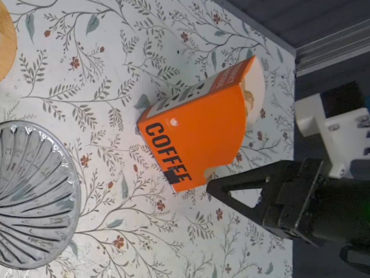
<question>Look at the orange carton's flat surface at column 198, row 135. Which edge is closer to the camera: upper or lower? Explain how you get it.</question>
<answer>Normal (right, down, forward): (-0.35, 0.45, -0.82)
Result: The upper edge</answer>
